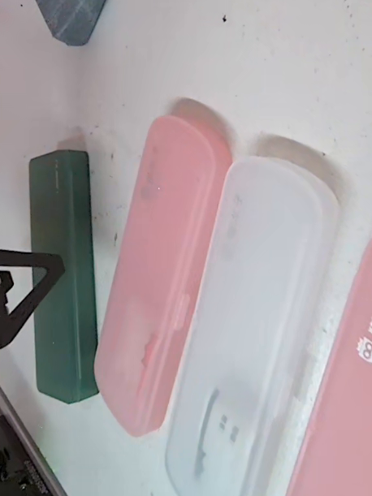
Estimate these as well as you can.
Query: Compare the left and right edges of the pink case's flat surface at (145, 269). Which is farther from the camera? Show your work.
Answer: Normal (right, down, forward): (-0.78, 0.05, -0.63)
Result: left
